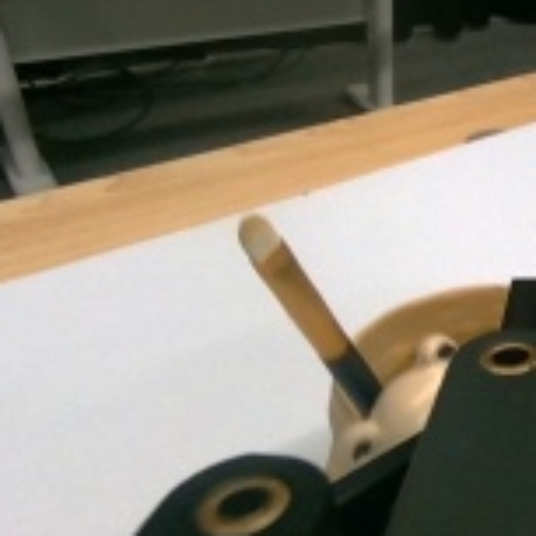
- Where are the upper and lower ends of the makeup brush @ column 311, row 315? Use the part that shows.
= column 243, row 218 and column 378, row 408
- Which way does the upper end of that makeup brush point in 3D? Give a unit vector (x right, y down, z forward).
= [-0.42, -0.61, -0.67]
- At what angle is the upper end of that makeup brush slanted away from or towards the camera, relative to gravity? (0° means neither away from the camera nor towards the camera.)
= 7 deg towards.
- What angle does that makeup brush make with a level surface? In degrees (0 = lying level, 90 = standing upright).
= 70 deg.
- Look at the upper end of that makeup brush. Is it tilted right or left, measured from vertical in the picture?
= Left.
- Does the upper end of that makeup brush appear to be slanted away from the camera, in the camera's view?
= No.
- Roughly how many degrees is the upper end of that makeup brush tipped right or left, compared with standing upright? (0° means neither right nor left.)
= 19 deg left.
